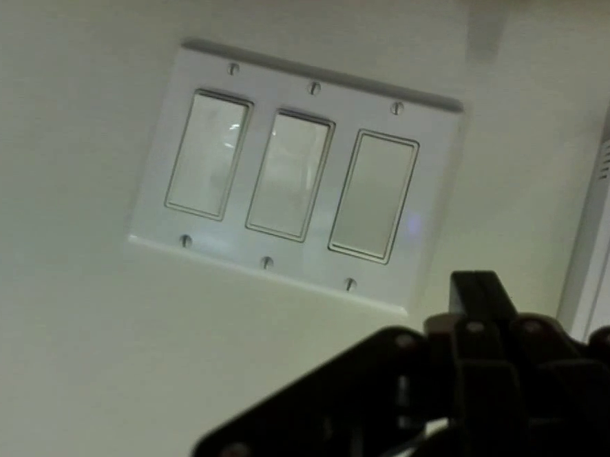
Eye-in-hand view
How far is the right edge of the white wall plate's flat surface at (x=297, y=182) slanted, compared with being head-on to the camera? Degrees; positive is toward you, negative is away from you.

11

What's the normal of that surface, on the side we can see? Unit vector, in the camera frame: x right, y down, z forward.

x=-0.18, y=-0.06, z=-0.98

